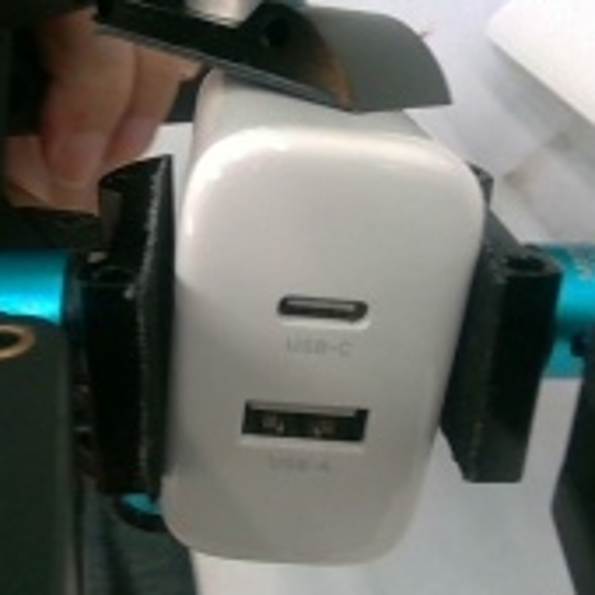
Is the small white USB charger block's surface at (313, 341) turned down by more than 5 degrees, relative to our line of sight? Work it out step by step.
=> Normal (right, down, forward): (0.07, 0.37, -0.93)
Result: yes
